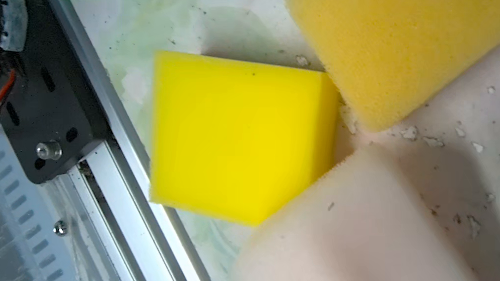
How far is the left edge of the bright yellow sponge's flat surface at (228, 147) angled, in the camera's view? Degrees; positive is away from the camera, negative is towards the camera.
35

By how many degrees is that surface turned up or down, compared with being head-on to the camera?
Down by 10°

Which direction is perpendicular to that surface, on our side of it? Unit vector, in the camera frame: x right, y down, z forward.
x=-0.52, y=0.13, z=-0.85

